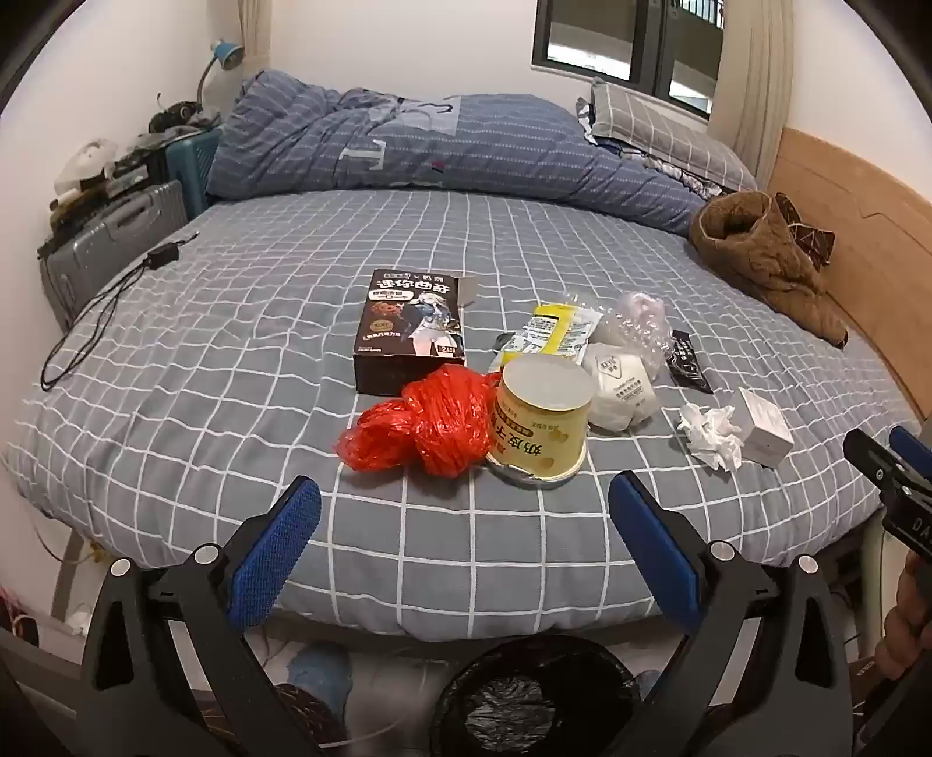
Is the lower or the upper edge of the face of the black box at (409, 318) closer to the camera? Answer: Lower.
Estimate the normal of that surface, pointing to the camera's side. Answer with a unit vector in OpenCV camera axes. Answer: (0.14, -0.73, -0.67)
